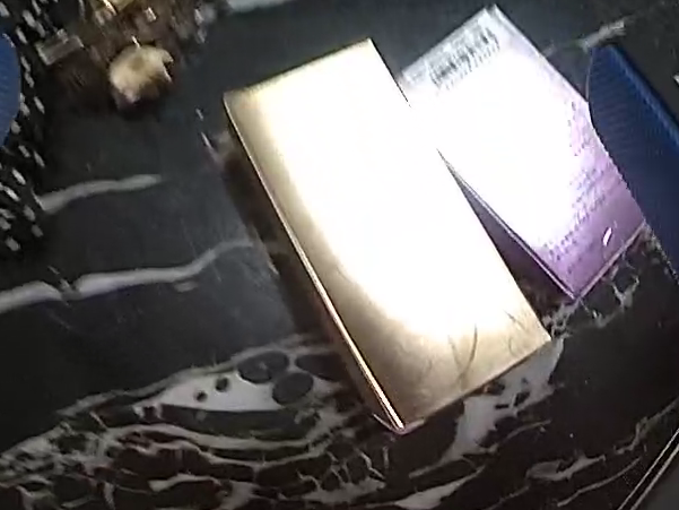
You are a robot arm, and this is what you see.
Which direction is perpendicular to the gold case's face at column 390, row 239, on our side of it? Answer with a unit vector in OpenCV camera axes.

[0.14, -0.12, -0.98]

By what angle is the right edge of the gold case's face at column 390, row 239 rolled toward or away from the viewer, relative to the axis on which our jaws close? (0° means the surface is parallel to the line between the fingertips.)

away by 4 degrees

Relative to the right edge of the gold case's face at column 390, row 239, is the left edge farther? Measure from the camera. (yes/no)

no

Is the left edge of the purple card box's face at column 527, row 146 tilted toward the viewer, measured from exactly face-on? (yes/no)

yes

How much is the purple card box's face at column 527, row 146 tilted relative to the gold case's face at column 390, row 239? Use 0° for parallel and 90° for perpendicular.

1 degree

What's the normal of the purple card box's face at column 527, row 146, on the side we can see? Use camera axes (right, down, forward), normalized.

[0.13, -0.13, -0.98]

